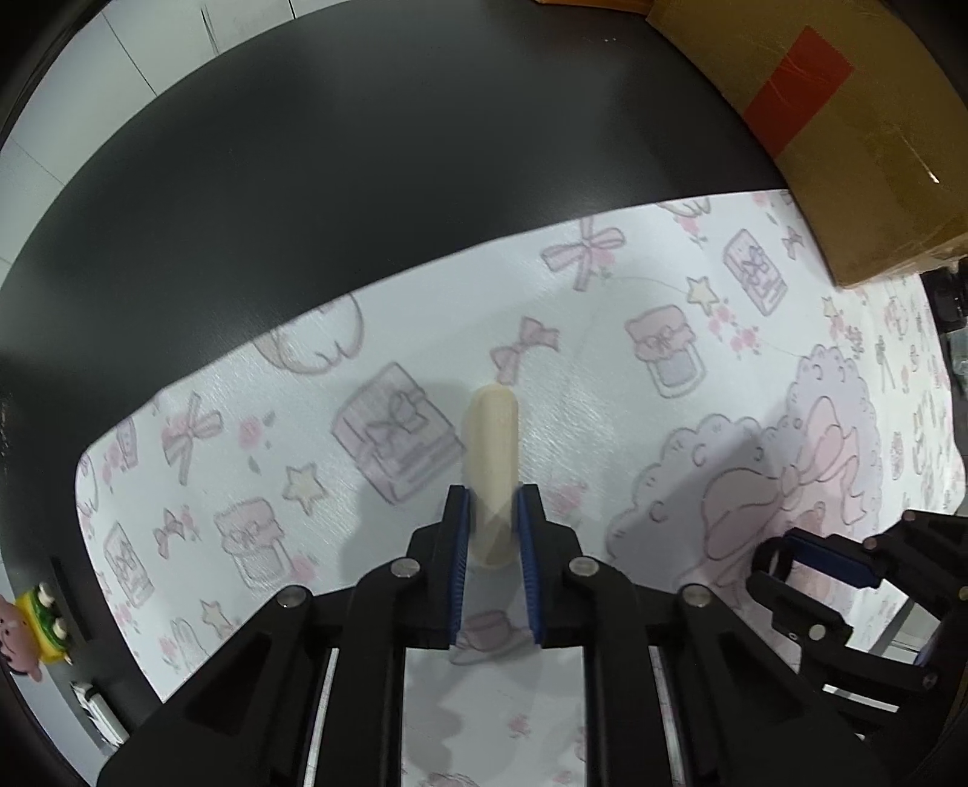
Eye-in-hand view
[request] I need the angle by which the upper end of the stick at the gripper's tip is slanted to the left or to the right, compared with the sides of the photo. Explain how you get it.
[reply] Ends: upper 491,383; lower 493,567
Result: 0°.
